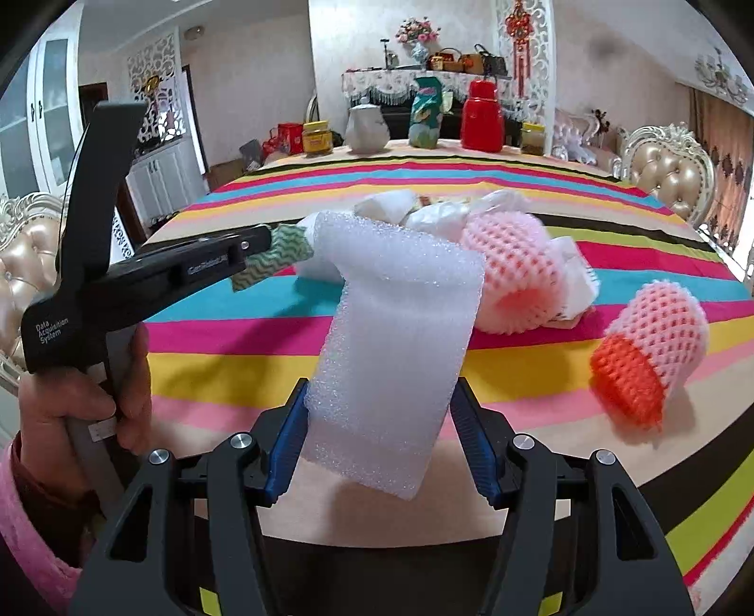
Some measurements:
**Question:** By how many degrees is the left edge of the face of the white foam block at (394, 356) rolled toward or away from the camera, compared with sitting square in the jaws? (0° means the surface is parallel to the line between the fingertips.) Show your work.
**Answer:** Normal (right, down, forward): x=-0.17, y=-0.14, z=-0.98
Line between the fingertips: x=1.00, y=0.00, z=-0.02
Result: 9 deg away

